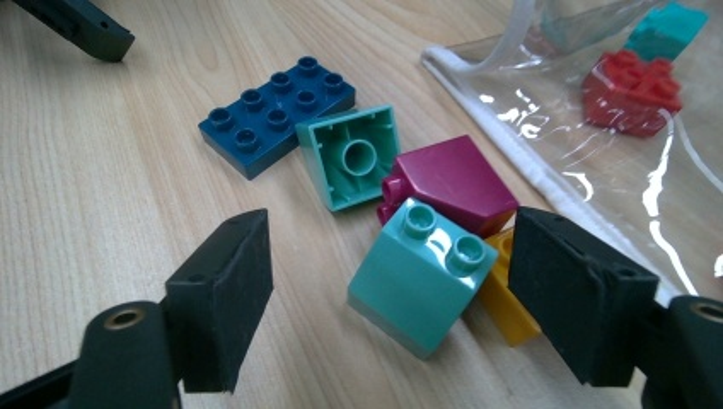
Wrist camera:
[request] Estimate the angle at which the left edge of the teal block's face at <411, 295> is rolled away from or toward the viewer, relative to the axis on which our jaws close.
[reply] Away from the viewer by 22 degrees.
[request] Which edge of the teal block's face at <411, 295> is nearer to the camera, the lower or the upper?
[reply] The upper edge.
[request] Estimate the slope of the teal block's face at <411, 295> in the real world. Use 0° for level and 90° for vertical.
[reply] 51 degrees.
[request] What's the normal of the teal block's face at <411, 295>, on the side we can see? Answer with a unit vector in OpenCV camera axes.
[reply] x=-0.37, y=0.21, z=-0.91
